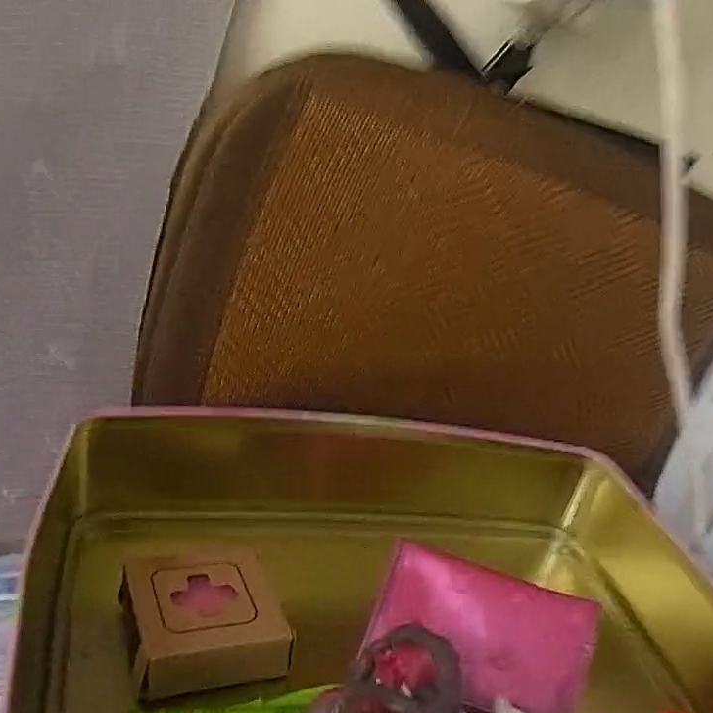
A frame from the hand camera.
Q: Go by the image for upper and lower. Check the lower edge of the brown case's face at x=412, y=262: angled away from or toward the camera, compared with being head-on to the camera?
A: away
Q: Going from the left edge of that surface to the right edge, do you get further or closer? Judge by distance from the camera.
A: further
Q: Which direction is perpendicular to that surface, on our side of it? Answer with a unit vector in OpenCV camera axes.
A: x=0.27, y=0.40, z=-0.87
